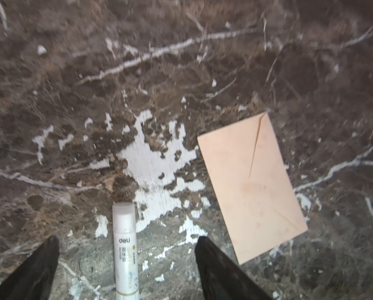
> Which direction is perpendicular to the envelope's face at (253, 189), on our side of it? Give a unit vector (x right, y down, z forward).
(0.45, -0.10, -0.89)
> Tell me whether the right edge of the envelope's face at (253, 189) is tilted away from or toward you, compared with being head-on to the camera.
Away from me
